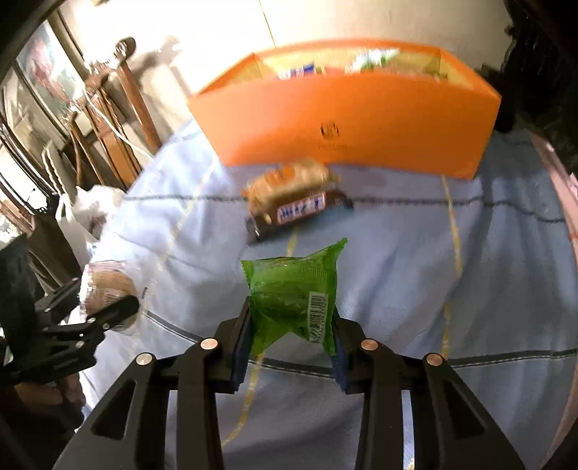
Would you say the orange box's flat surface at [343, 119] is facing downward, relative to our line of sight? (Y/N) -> Y
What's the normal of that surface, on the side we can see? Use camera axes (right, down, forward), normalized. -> x=-0.25, y=0.86, z=-0.44
